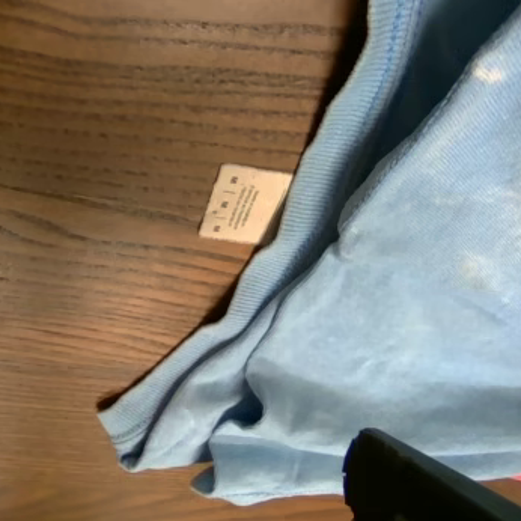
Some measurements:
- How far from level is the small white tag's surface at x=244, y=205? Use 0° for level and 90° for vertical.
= 2 deg.
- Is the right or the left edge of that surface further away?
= The right edge.
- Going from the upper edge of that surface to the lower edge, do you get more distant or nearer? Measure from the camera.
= More distant.
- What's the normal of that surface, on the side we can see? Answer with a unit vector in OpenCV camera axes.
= x=0.33, y=0.57, z=-0.75
